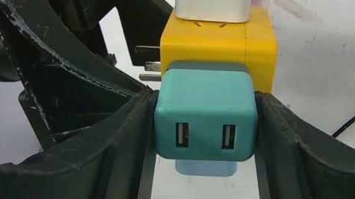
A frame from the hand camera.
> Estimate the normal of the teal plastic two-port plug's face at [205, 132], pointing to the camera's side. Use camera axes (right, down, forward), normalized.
x=-0.10, y=0.41, z=-0.91
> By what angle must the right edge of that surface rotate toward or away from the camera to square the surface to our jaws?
0 deg
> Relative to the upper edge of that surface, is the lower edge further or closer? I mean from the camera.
Further
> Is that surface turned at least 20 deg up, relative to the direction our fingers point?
Yes
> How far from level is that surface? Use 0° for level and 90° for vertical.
52 deg
